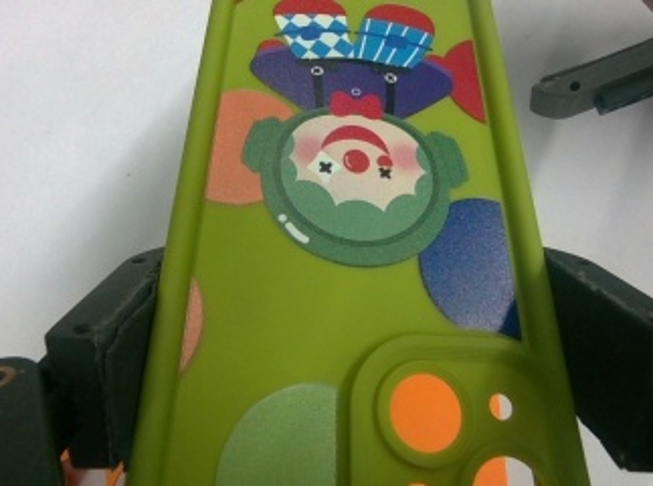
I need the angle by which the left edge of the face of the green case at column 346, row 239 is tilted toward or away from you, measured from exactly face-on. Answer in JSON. {"direction": "toward", "degrees": 8}
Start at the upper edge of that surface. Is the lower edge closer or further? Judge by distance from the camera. closer
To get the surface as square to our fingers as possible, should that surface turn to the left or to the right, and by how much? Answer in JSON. {"turn": "left", "degrees": 4}
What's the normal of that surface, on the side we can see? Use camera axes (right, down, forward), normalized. (0.08, -0.38, -0.92)
